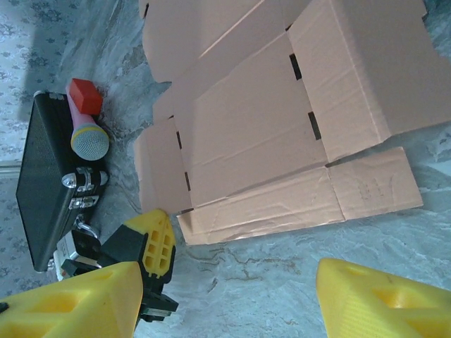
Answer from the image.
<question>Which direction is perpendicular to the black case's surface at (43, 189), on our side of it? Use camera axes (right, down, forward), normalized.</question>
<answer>[-0.67, 0.08, -0.74]</answer>
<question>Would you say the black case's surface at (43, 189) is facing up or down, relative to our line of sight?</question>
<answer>Down</answer>
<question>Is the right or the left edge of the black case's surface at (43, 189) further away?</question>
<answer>Left</answer>
